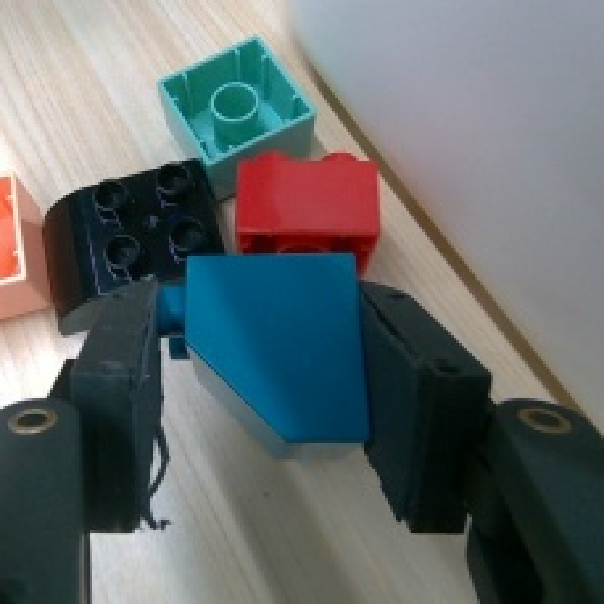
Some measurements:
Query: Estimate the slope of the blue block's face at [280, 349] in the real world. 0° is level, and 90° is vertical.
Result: 1°
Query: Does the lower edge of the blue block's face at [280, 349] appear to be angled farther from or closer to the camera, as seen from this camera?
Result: closer to the camera
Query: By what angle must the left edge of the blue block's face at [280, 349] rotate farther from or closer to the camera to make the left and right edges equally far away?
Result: turn it farther from the camera by 3°
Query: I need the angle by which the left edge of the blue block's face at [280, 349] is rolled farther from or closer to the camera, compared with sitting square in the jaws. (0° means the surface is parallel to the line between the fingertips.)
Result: farther from the camera by 5°
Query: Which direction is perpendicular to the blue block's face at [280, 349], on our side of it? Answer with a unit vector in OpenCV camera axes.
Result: (0.08, -0.35, -0.93)
